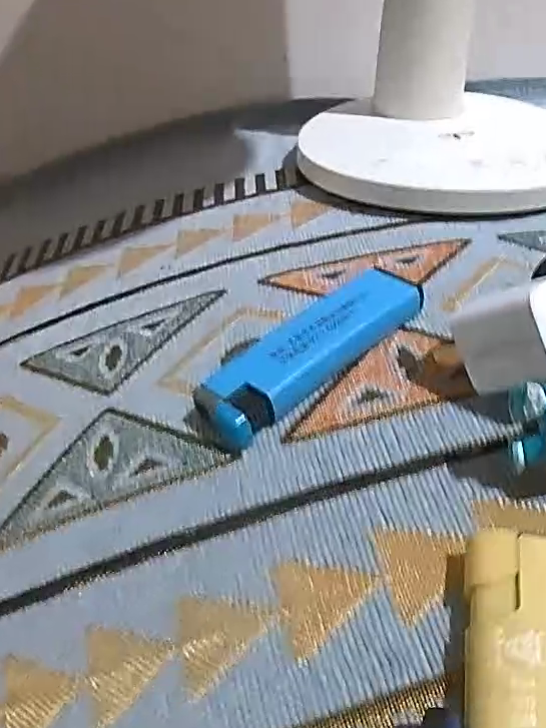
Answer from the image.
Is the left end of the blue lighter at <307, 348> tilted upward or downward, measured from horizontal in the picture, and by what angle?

37 degrees down.

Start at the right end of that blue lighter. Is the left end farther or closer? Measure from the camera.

Closer.

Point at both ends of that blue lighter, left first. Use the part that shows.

<209, 428> and <411, 275>

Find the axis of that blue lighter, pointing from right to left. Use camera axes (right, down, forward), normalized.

x=-0.71, y=0.54, z=-0.45

